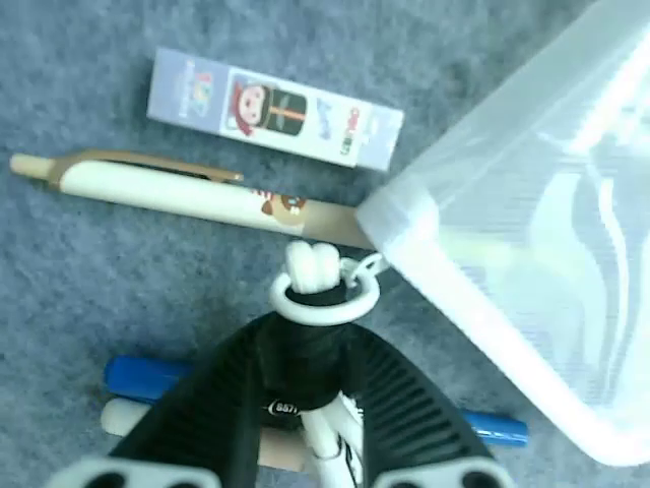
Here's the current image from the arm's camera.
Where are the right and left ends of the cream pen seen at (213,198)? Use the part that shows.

(377,234) and (11,154)

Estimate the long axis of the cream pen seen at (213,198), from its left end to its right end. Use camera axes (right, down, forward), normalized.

[0.98, 0.21, 0.08]

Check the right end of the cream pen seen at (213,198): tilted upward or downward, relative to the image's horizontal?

down

